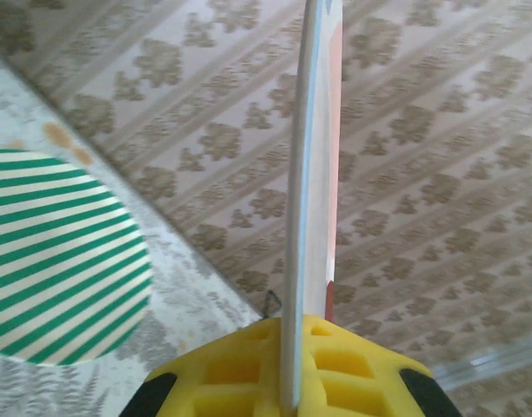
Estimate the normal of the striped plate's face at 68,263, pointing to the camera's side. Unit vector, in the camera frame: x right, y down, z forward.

(0.83, -0.46, -0.32)

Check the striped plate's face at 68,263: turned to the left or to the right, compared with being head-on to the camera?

To the right

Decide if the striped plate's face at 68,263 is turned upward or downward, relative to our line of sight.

Upward

